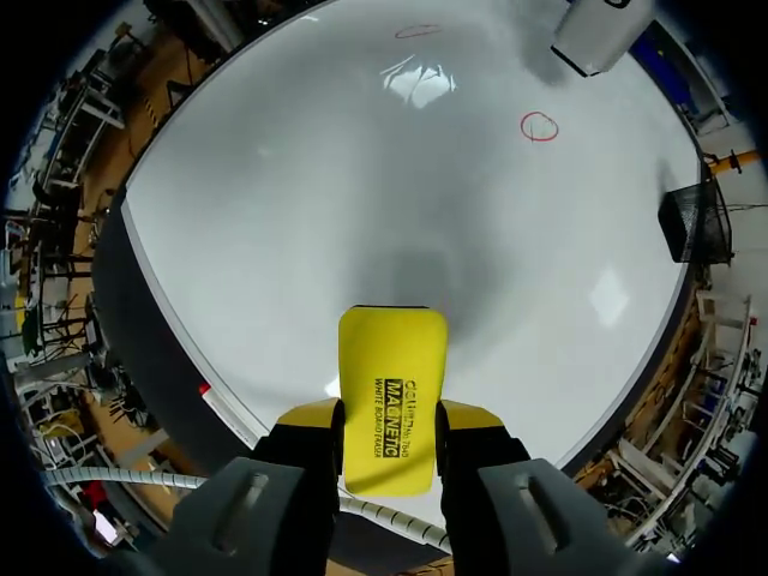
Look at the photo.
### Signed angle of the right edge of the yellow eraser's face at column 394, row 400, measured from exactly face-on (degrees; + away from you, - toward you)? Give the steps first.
Normal (right, down, forward): (-0.04, -0.01, -1.00)
Result: 0

